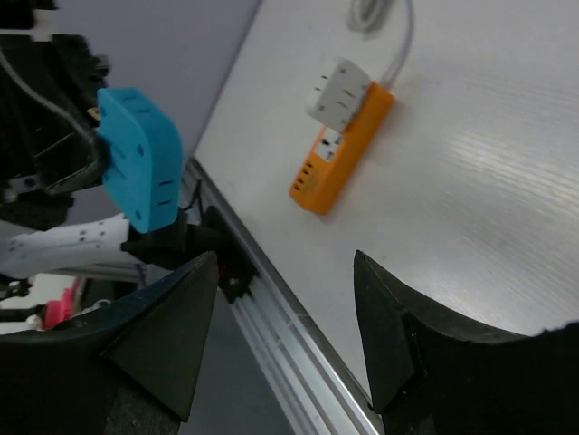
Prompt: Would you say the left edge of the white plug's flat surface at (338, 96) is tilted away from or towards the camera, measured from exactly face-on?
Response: Towards

